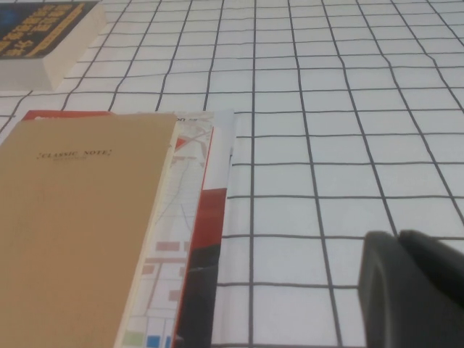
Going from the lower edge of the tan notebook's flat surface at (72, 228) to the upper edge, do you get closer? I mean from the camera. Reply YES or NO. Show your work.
Normal (right, down, forward): x=-0.05, y=-0.76, z=-0.65
Result: NO
